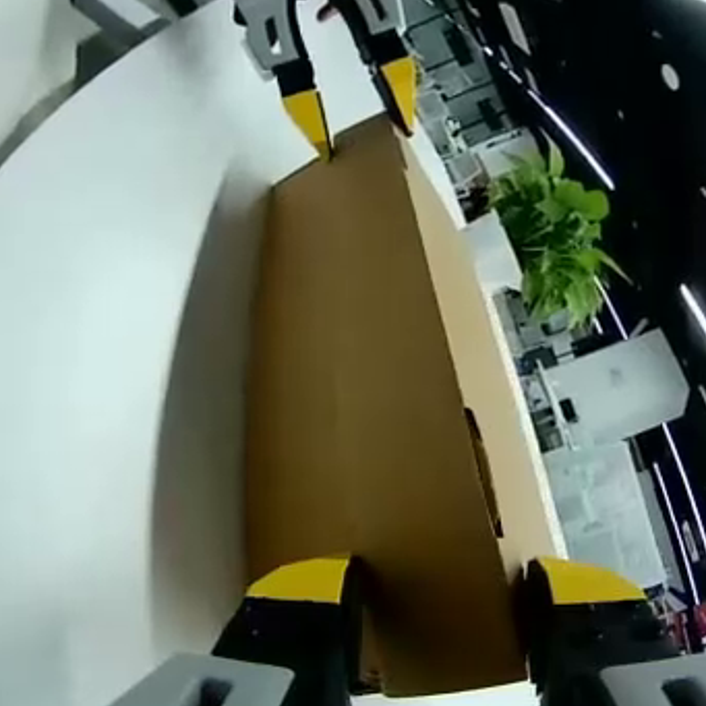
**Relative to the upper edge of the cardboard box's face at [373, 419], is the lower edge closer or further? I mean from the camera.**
Closer.

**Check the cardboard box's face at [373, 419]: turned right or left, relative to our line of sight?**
Left.

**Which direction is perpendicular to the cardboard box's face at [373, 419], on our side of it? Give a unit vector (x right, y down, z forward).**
x=-0.60, y=-0.44, z=-0.67

